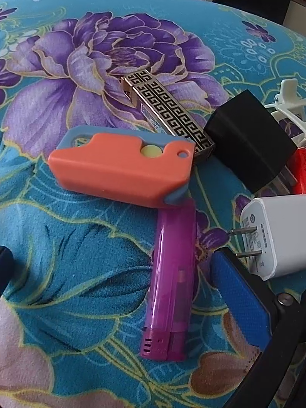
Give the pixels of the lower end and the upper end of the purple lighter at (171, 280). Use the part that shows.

(160, 361) and (175, 198)

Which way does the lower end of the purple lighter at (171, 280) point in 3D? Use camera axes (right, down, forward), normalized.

x=-0.07, y=0.89, z=-0.46

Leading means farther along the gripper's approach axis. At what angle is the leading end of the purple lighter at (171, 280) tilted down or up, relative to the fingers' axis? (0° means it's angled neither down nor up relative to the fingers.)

Up by 42 degrees.

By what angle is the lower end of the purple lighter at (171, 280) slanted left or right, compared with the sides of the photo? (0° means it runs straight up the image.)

Left by 5 degrees.

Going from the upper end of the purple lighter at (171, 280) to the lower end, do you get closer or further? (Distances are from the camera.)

Closer.

